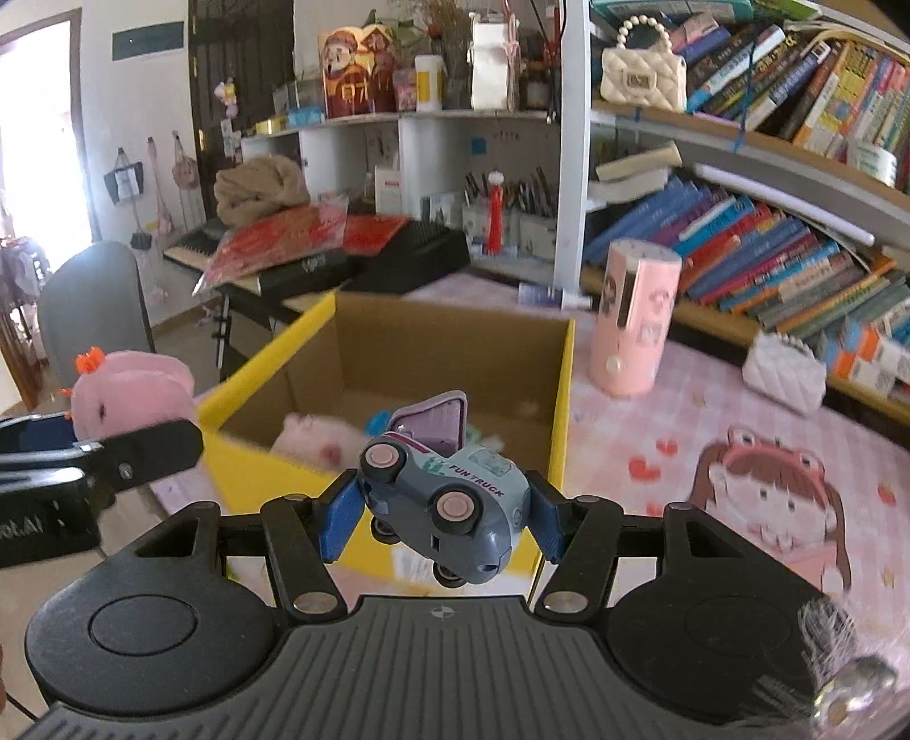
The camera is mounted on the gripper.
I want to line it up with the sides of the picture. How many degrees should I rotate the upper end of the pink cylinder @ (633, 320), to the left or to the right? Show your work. Ends: upper (647, 242); lower (615, 398)
Result: Turn it left by 12 deg.
